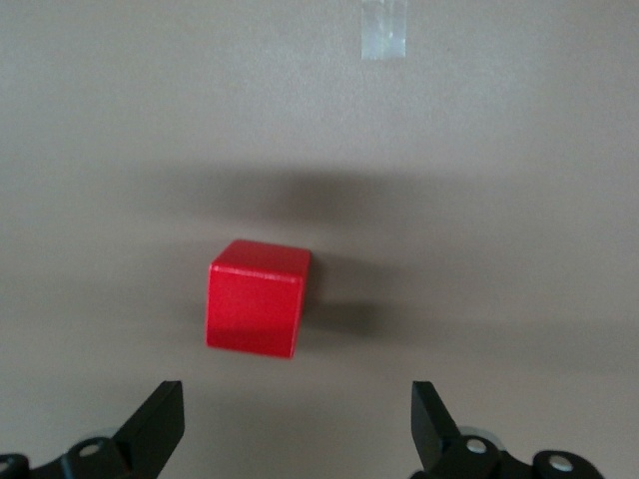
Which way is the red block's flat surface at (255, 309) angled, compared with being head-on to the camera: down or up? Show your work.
Normal (right, down, forward): [-0.03, 0.26, -0.96]
Result: Down.

